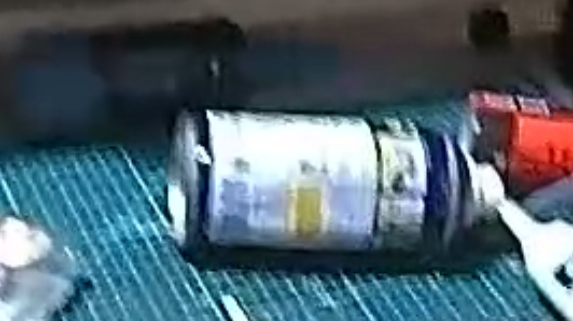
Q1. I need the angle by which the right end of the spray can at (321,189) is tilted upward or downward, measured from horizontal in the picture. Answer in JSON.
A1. {"direction": "down", "degrees": 5}

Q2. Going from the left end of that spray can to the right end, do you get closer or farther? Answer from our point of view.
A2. Farther

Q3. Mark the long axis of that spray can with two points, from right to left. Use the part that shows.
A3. (473,200) and (167,175)

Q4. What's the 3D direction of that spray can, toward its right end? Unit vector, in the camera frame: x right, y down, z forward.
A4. x=0.98, y=0.09, z=0.17

